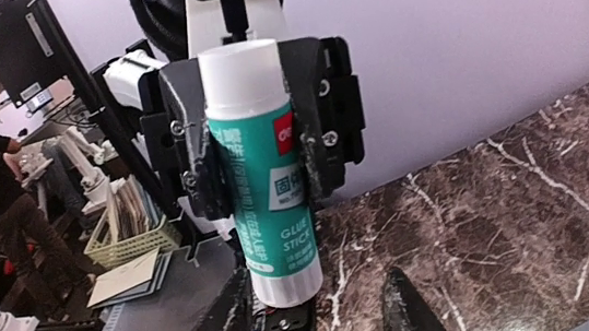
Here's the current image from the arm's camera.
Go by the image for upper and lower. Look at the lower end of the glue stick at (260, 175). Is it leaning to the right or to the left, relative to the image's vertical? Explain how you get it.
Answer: Ends: lower (296, 305); upper (231, 44)
Result: to the right
